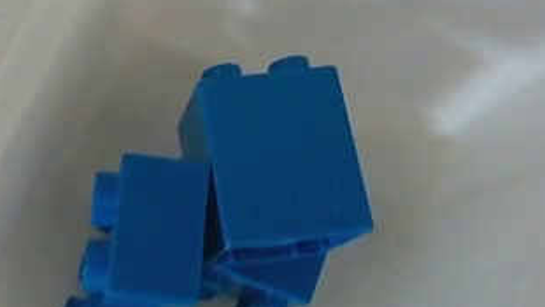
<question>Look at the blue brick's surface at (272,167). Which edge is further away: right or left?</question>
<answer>Right</answer>
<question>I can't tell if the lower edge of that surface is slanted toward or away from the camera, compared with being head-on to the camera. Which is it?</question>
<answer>Toward</answer>
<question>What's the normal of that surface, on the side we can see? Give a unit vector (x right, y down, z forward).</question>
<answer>x=0.25, y=-0.30, z=-0.92</answer>
